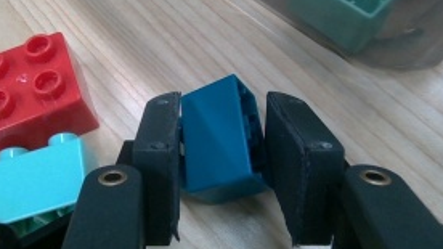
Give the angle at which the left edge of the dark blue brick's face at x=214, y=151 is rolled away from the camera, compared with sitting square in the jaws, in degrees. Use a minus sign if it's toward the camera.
28
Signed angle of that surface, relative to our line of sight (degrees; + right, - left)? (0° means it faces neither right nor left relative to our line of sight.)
-27
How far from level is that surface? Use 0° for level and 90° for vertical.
23 deg
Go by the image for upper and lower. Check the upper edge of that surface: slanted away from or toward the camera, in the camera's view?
away
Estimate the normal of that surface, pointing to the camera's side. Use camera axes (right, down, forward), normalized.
x=-0.40, y=-0.45, z=-0.80
